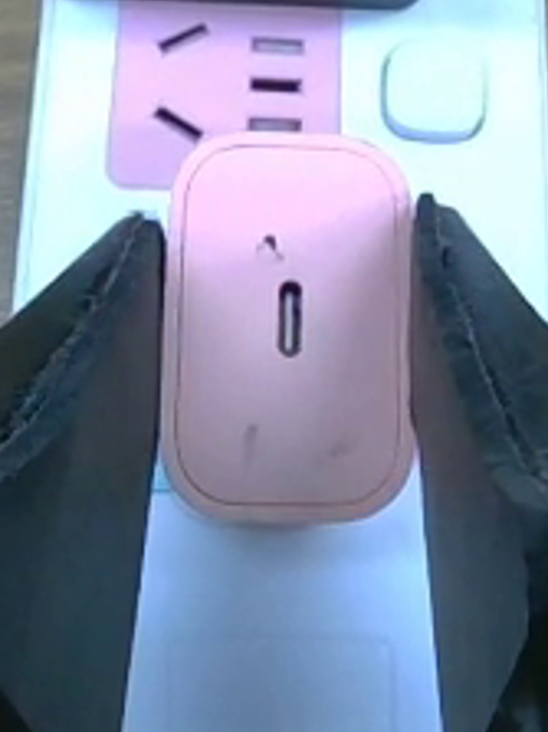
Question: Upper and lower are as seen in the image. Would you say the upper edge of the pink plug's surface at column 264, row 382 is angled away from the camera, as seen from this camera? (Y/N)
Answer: N

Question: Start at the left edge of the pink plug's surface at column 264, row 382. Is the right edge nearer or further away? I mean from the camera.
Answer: Further away.

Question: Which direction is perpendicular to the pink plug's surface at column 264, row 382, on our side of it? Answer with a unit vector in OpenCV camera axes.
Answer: x=0.15, y=0.20, z=-0.97

